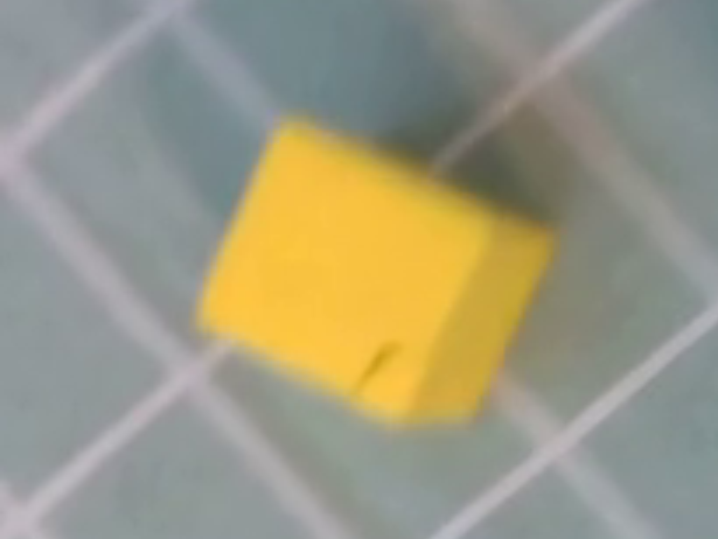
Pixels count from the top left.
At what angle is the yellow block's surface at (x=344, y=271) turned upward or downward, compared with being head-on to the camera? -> Up by 5°
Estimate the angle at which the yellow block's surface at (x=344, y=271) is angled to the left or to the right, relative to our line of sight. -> Left by 19°
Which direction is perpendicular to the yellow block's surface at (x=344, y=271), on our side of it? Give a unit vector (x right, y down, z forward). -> (-0.33, -0.09, -0.94)
